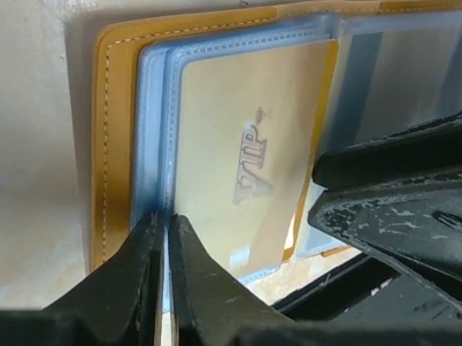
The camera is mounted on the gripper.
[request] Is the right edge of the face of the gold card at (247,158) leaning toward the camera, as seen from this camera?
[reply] Nope
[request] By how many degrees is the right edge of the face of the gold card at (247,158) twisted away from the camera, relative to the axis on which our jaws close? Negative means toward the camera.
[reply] 28
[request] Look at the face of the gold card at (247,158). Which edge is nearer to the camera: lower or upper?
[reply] Upper
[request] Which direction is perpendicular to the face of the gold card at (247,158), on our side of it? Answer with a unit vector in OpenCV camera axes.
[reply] [0.58, 0.44, -0.69]
